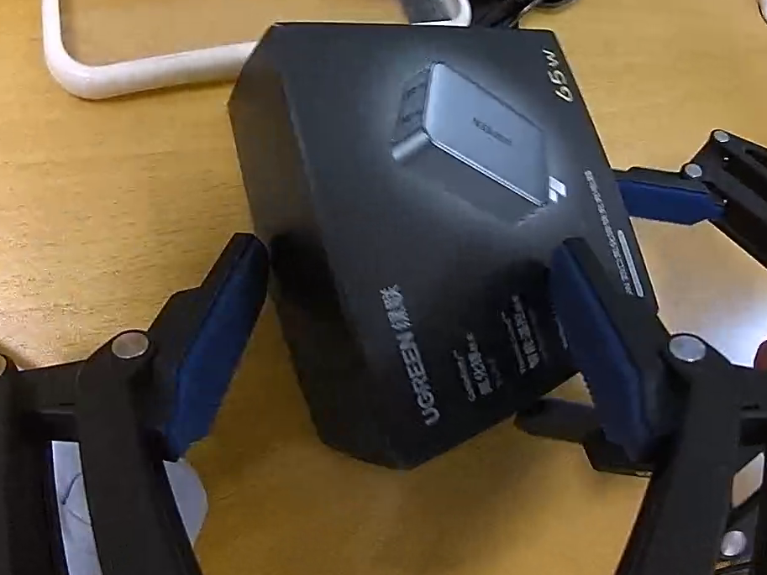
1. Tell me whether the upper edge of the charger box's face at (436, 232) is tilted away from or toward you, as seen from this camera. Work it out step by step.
Normal (right, down, forward): x=0.43, y=-0.10, z=-0.90
Result: Away.
